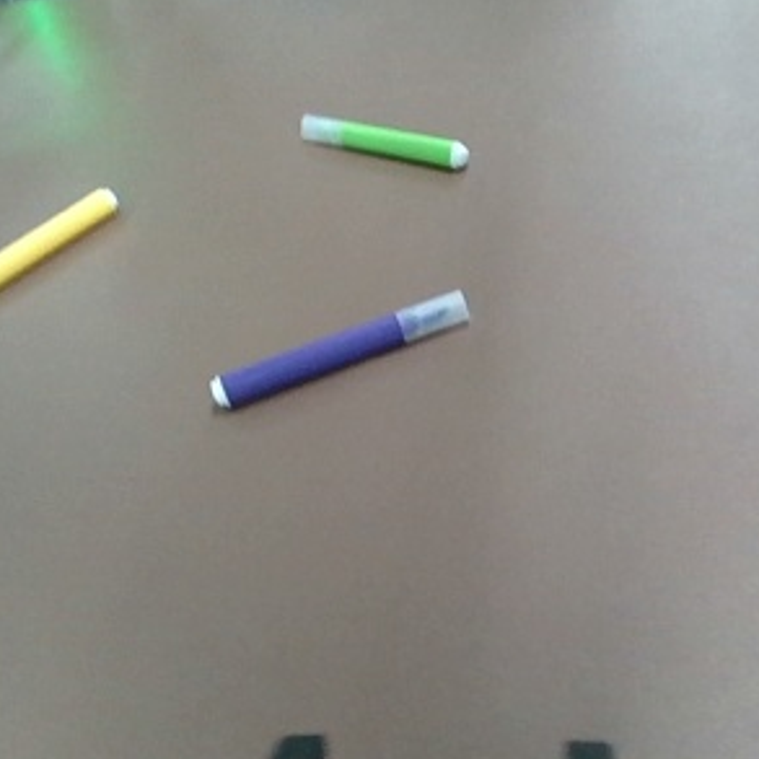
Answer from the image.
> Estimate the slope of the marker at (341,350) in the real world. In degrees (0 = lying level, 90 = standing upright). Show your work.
Ends: right (467,304); left (212,397)
Axis, left to right (right, down, forward): [0.93, -0.35, 0.07]
Up: [-0.25, -0.73, -0.64]
Result: 1°
